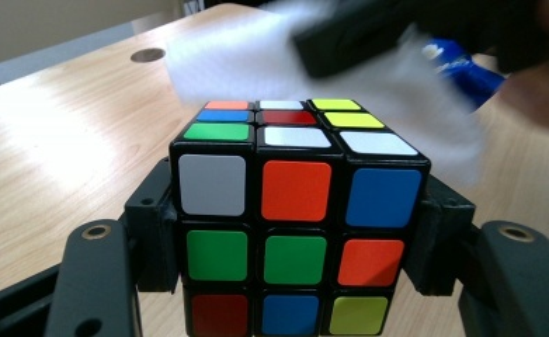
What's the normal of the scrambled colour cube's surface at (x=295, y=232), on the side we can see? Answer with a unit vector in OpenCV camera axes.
(0.02, 0.28, -0.96)
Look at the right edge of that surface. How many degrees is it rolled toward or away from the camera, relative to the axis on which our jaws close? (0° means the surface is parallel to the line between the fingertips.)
3 degrees toward
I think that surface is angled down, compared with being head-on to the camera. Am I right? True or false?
true
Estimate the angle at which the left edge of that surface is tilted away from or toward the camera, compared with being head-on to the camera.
5 degrees toward
